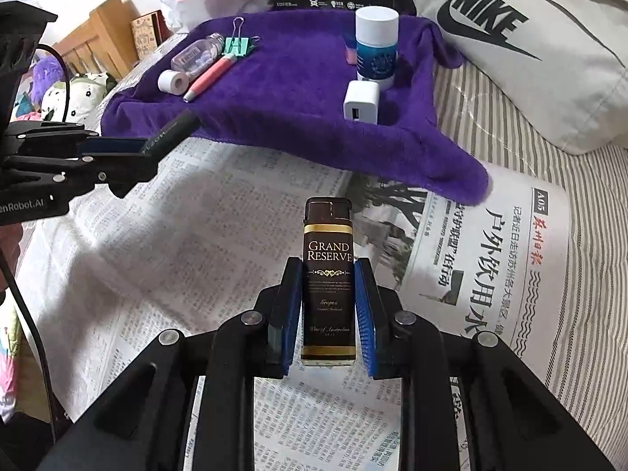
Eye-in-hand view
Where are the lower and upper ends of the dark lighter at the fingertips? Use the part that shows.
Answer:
(328, 366) and (327, 197)
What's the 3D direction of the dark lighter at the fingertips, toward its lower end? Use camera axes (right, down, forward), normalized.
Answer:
[-0.02, 0.93, -0.36]
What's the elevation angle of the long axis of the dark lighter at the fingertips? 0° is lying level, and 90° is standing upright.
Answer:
1 deg
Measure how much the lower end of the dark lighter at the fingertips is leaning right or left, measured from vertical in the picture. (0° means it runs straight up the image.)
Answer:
0 deg
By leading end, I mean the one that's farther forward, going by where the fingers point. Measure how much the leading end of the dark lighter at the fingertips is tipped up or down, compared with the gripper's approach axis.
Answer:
46 deg up
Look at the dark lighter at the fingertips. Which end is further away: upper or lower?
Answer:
upper
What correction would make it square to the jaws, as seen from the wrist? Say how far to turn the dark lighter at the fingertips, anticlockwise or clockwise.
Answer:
0 deg
